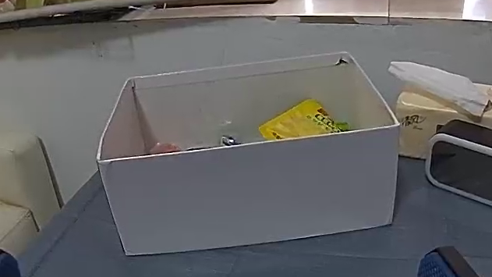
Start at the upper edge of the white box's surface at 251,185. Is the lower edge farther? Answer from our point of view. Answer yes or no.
Yes
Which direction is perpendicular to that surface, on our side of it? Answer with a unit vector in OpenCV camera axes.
[0.07, 0.49, -0.87]
